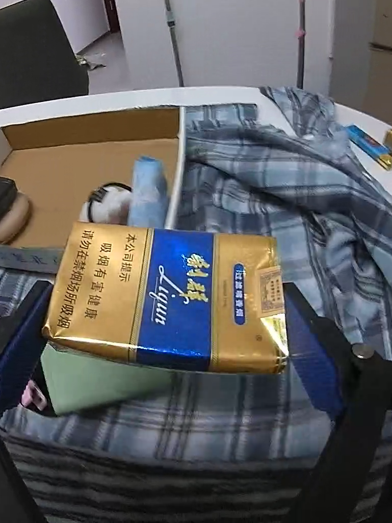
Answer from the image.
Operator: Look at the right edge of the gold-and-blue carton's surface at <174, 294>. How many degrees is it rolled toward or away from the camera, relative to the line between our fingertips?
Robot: 1 degree toward
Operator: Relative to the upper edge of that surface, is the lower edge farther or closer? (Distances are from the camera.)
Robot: closer
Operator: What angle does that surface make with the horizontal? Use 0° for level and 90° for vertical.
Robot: 8 degrees
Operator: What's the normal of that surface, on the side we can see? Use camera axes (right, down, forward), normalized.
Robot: [0.08, -0.56, -0.83]
